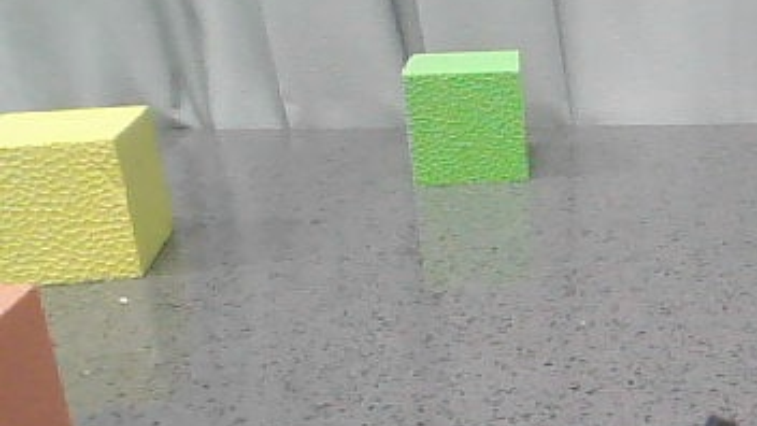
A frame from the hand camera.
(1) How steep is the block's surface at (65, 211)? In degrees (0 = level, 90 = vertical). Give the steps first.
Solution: Normal (right, down, forward): x=0.00, y=0.34, z=-0.94
Up: x=-0.11, y=-0.95, z=-0.30
Result: 87°
